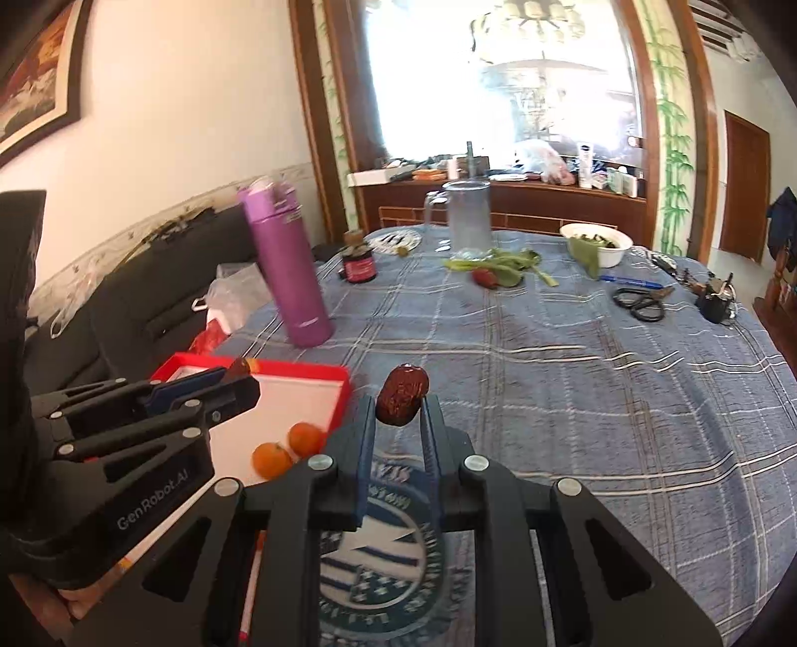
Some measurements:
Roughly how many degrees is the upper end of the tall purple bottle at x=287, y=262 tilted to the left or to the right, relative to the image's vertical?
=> 16 degrees left.
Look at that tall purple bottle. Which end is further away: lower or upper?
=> Lower.
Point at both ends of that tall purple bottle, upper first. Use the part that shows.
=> x=265, y=177 and x=314, y=346
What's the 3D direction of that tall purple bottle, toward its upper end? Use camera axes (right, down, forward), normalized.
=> (-0.13, -0.83, -0.54)
